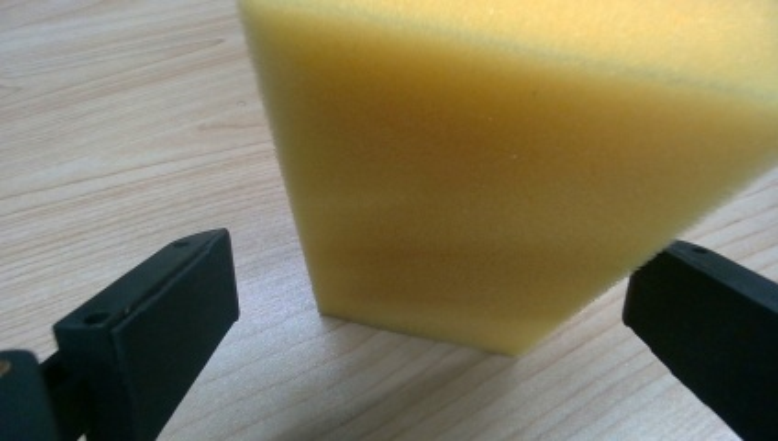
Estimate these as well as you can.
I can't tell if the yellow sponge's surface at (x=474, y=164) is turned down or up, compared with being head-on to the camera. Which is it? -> Down
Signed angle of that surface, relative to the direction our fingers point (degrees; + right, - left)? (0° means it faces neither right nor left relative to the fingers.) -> -14
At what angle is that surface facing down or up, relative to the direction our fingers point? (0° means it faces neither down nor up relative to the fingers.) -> 39° down
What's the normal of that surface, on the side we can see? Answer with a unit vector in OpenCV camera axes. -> (-0.19, 0.82, -0.54)
